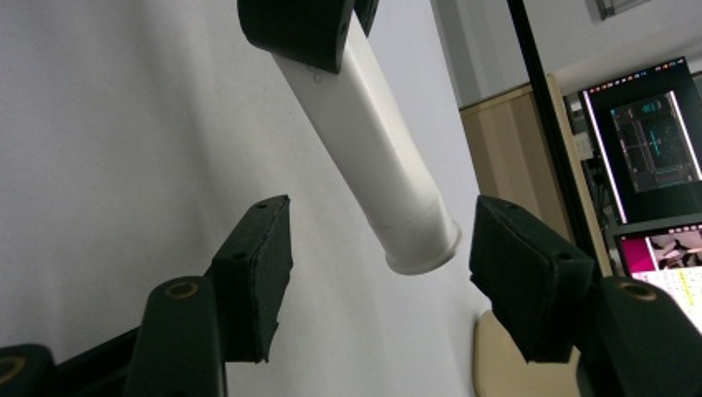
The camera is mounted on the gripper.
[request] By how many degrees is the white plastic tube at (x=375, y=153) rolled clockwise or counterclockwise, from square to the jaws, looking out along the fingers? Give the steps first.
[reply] Ends: lower (x=435, y=267); upper (x=311, y=33)
Axis, upper to lower (right, down, forward): x=0.48, y=0.82, z=0.31
Fingers: x=-0.01, y=-0.31, z=0.95
Result: counterclockwise by 29°
